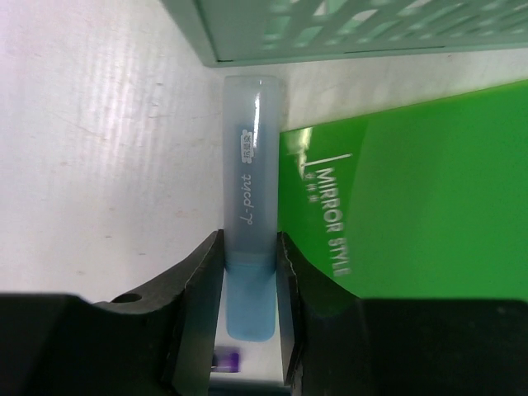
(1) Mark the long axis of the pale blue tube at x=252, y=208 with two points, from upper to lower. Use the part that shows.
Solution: x=253, y=76 and x=250, y=341
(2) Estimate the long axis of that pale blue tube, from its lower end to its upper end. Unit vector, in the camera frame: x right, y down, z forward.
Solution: (0.02, -0.98, -0.20)
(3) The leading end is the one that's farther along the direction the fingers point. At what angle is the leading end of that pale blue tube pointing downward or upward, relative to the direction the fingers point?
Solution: 51° upward
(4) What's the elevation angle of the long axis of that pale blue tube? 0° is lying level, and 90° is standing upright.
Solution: 2°
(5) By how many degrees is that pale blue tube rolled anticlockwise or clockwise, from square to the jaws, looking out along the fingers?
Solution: 1° clockwise
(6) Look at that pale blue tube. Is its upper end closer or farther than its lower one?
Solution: Closer
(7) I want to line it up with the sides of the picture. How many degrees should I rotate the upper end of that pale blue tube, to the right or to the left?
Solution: Turn it 1° to the left
